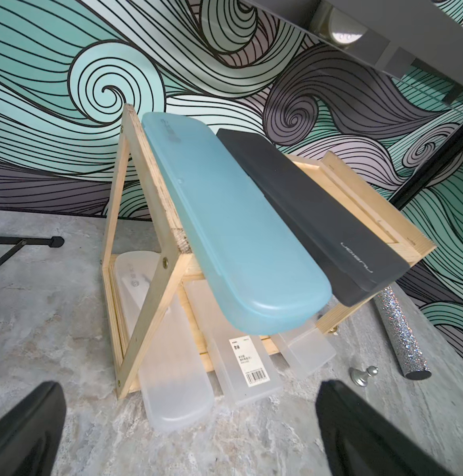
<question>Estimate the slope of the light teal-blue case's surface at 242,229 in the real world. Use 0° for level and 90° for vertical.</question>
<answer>3°</answer>
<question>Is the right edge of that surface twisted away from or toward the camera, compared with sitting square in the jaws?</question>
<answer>away from the camera</answer>
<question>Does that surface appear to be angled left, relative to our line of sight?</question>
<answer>no</answer>
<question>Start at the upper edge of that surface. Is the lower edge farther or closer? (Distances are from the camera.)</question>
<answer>closer</answer>
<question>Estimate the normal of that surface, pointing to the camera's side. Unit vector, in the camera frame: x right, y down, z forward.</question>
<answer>[0.39, -0.70, -0.60]</answer>
